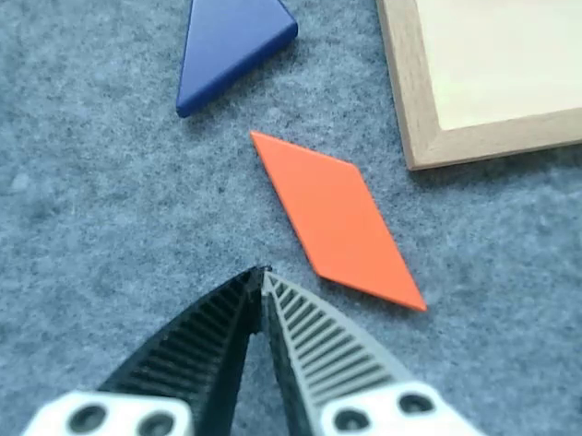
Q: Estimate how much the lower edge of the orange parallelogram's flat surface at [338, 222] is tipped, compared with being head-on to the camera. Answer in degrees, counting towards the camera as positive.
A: 2
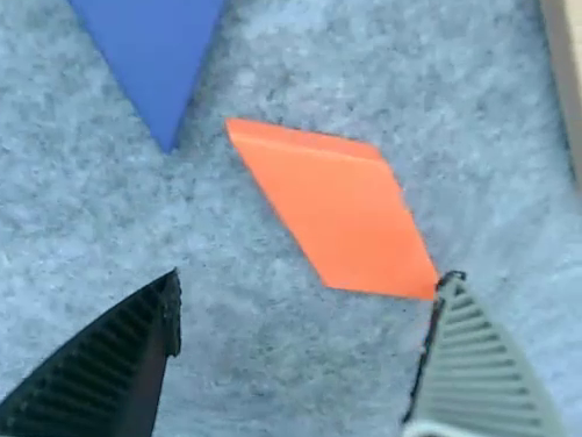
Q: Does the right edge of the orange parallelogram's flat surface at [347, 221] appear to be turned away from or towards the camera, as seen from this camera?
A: away from the camera
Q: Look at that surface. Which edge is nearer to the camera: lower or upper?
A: the upper edge
